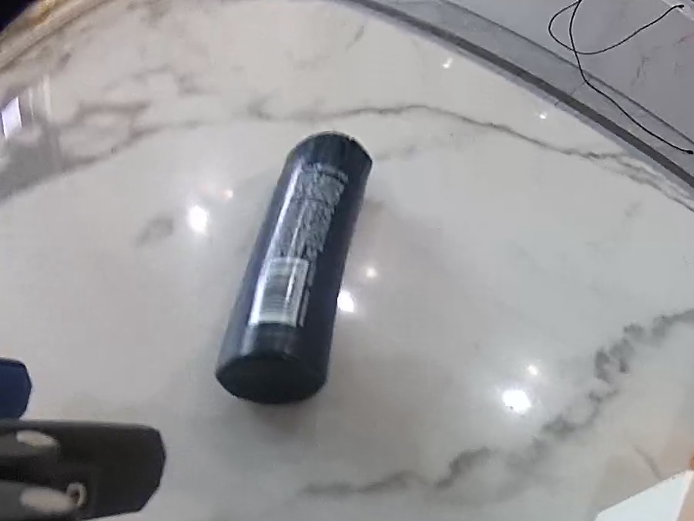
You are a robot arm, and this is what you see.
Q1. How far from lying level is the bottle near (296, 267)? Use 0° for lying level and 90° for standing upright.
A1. 1°

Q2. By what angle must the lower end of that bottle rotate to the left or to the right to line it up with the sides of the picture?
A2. turn it 17° right

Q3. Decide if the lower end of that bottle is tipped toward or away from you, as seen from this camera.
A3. toward

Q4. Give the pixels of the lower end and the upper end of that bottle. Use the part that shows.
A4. (263, 403) and (343, 135)

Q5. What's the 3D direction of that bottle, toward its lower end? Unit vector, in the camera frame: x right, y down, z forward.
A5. [-0.14, 0.71, -0.68]

